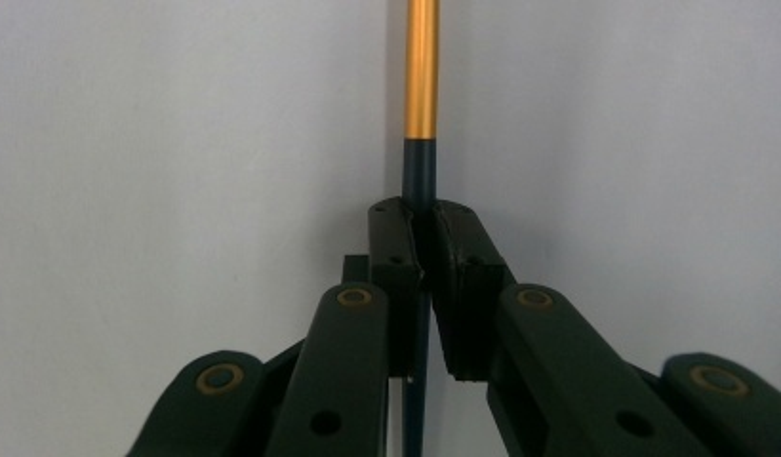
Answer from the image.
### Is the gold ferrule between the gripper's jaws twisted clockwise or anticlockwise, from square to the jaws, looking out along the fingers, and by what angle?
0°.

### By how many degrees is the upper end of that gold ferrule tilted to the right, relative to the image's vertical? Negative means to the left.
2

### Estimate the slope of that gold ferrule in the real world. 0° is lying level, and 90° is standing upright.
0°.

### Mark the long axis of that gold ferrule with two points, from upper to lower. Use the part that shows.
[423, 0] and [419, 138]

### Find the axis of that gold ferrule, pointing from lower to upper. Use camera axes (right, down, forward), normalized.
[0.01, -0.97, -0.25]

